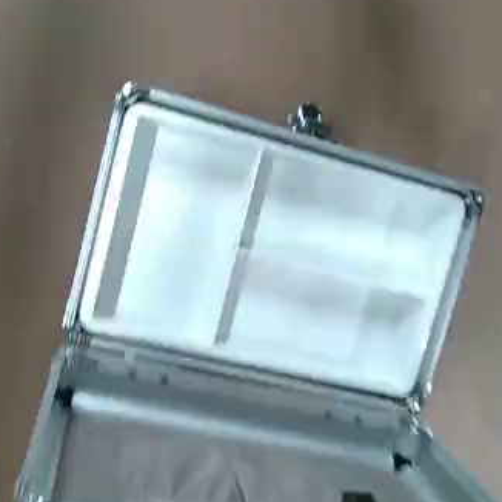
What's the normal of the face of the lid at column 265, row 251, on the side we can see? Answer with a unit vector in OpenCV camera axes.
x=0.20, y=0.08, z=-0.98
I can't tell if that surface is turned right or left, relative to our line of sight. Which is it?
right
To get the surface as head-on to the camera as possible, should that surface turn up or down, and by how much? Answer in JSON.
{"turn": "up", "degrees": 5}
